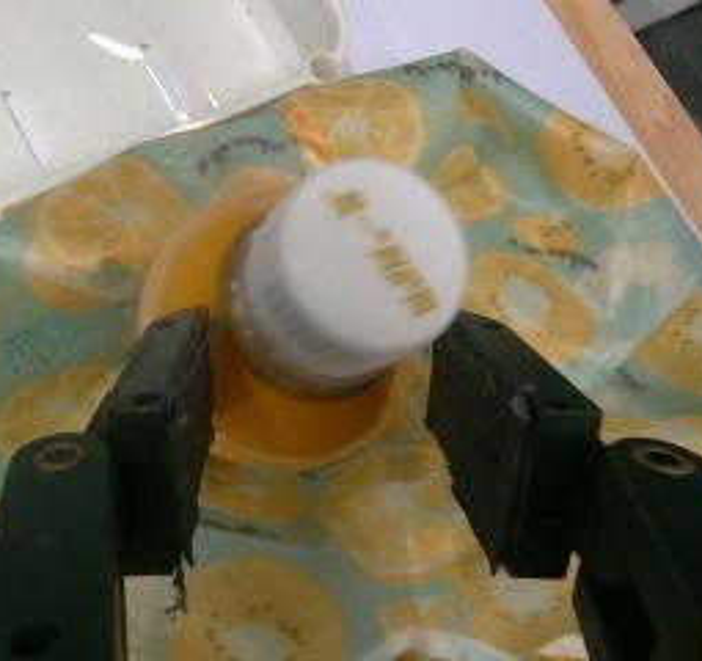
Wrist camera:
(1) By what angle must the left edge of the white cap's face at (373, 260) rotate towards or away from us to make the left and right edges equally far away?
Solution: turn it away from us by 16°
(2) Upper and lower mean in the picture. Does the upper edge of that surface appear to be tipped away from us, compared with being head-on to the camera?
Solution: yes
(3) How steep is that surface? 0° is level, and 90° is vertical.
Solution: 9°
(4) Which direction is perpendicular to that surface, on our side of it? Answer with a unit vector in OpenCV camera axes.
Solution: [0.24, -0.15, -0.96]
